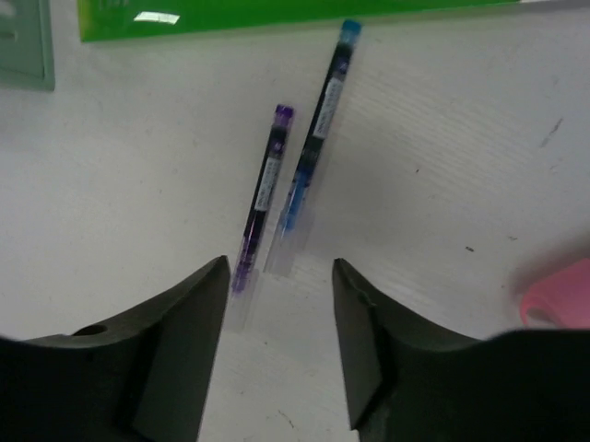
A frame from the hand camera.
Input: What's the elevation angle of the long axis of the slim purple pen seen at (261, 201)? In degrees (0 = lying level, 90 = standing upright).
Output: 1°
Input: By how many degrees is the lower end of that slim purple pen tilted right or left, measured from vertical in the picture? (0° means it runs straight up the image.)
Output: Left by 14°
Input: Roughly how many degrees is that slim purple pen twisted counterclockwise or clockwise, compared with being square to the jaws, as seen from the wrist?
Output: Clockwise by 17°
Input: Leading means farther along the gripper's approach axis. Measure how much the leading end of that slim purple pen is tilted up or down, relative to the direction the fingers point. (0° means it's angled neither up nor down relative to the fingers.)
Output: Up by 57°
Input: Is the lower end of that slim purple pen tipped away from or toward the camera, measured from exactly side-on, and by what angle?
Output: Away from the camera by 16°
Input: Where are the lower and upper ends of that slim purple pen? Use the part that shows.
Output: (238, 295) and (286, 106)
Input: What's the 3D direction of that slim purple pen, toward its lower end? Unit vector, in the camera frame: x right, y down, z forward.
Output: x=-0.26, y=0.92, z=0.28
